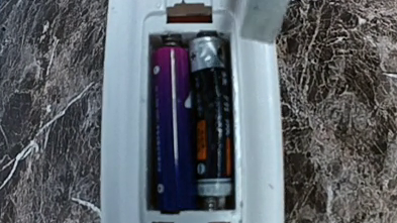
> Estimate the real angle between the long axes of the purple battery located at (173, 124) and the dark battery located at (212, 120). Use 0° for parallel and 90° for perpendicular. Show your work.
Ends: lower (176, 212); upper (170, 36)
Axis, upper to lower (right, down, forward): (0.04, 0.98, -0.19)
Other ends: upper (206, 31); lower (217, 209)
Other axis, lower to upper: (-0.05, -0.98, 0.19)
Result: 1 deg
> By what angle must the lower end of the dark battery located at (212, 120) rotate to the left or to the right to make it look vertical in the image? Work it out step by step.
Ends: lower (217, 209); upper (206, 31)
Result: turn it to the left by 3 deg
